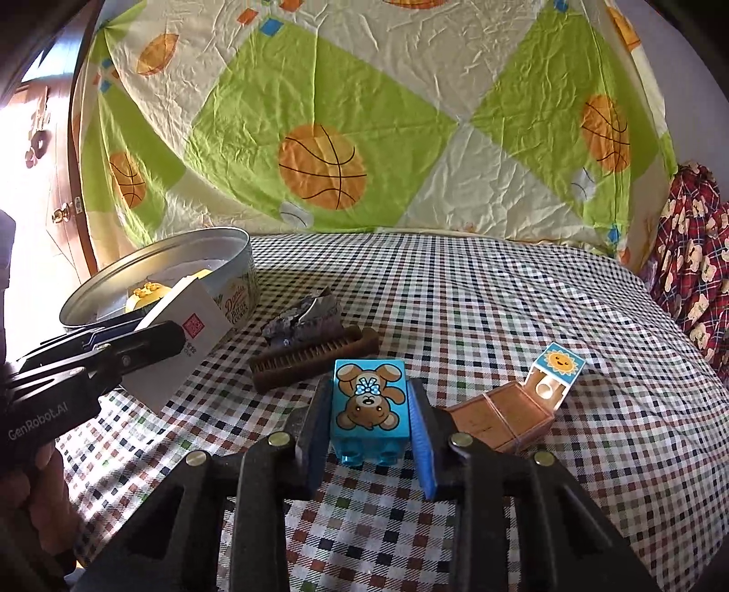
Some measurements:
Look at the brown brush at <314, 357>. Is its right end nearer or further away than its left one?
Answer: Further away.
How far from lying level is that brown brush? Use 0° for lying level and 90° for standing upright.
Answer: 2°.
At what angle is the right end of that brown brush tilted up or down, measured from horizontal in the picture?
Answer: Up by 20°.
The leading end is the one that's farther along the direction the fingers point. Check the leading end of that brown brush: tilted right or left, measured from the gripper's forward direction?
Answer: Right.
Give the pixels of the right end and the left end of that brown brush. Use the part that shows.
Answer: <377, 333> and <252, 380>
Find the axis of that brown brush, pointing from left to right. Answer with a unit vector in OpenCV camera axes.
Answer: [0.88, -0.28, 0.39]
